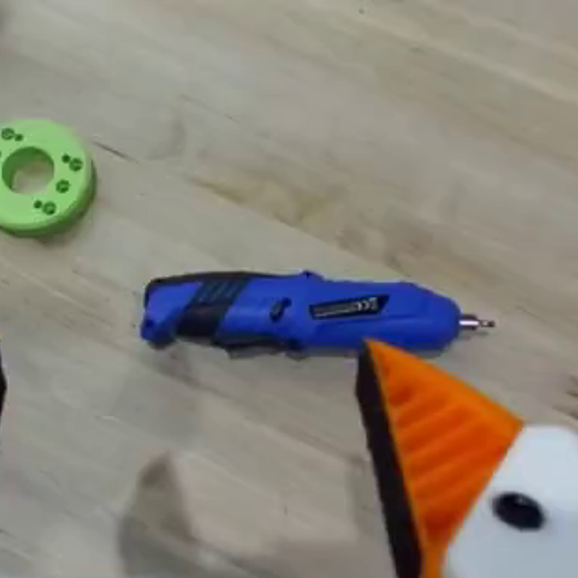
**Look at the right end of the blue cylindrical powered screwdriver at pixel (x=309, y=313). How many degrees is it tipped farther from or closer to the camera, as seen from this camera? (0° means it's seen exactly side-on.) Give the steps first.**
Ends: right (x=493, y=323); left (x=142, y=305)
Axis, left to right (right, down, forward): [1.00, 0.05, 0.05]
Result: 5 degrees farther

